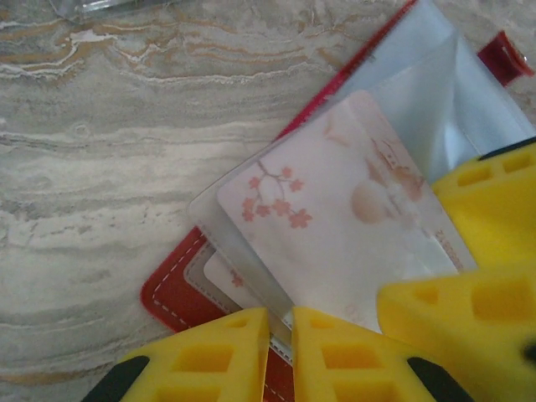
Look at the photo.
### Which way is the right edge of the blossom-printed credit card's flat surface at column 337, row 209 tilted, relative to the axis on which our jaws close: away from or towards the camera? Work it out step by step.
Normal (right, down, forward): [0.19, 0.00, -0.98]
Line between the fingertips: [1.00, 0.00, -0.03]
Result: away

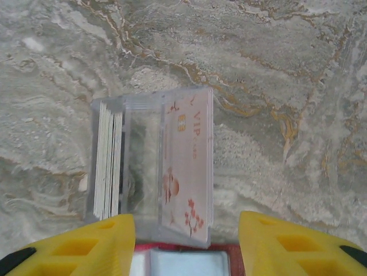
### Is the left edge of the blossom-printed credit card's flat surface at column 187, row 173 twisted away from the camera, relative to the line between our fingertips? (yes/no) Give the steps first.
Normal (right, down, forward): [-0.79, -0.08, -0.61]
Line between the fingertips: [1.00, -0.02, -0.01]
Result: yes

